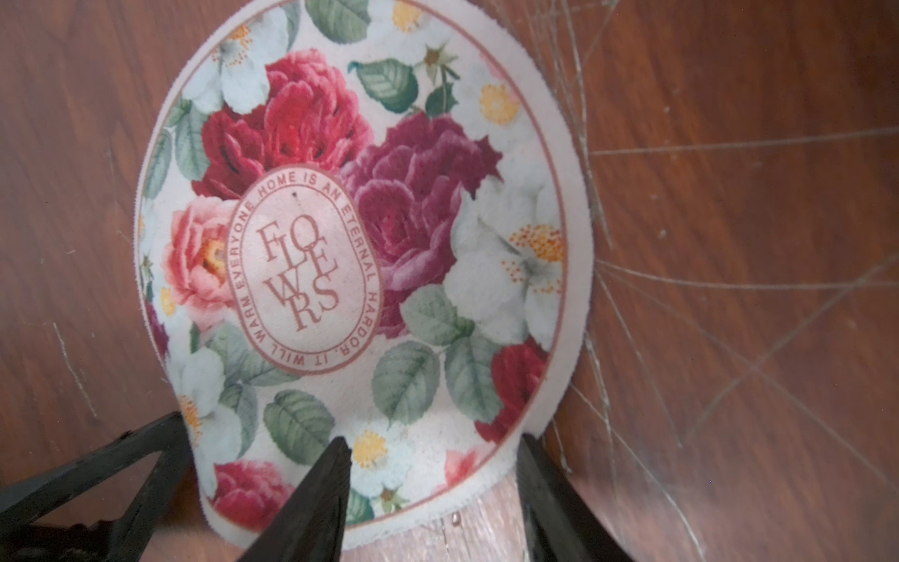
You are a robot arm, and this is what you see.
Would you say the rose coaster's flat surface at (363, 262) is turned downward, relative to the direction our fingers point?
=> No
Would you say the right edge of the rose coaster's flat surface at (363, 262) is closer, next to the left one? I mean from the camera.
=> Yes
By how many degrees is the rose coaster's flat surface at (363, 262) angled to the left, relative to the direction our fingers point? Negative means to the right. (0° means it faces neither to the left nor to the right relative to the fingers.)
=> 16
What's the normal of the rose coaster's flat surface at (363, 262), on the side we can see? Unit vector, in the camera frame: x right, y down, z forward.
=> [-0.23, 0.04, -0.97]
